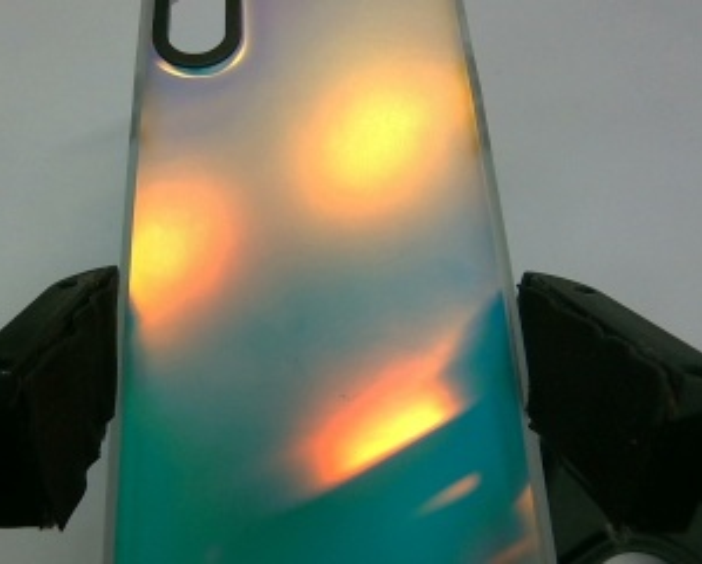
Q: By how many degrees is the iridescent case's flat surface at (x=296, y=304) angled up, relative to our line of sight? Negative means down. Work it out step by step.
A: Normal (right, down, forward): x=0.18, y=-0.25, z=-0.95
Result: 12
